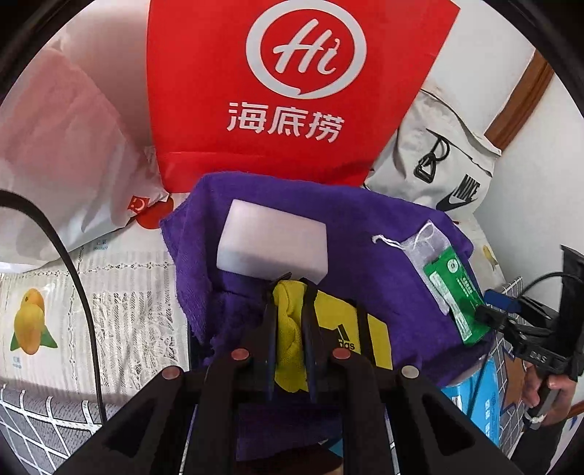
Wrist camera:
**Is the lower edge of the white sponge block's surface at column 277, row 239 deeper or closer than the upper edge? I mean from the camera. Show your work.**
Normal (right, down, forward): (0.33, -0.53, -0.78)
Result: Closer.

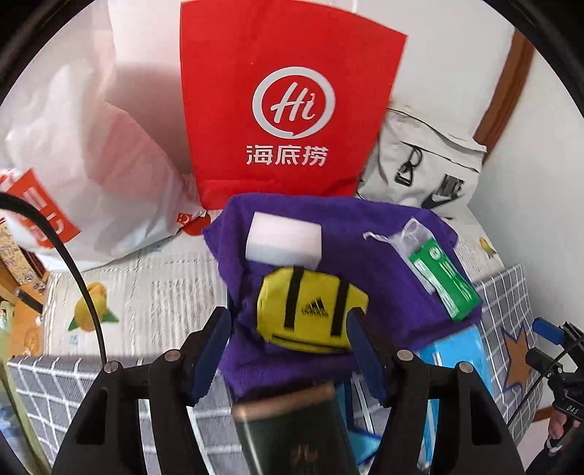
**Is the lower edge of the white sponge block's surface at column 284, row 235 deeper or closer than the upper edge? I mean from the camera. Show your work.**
Normal (right, down, forward): (0.21, -0.60, -0.77)
Result: Closer.

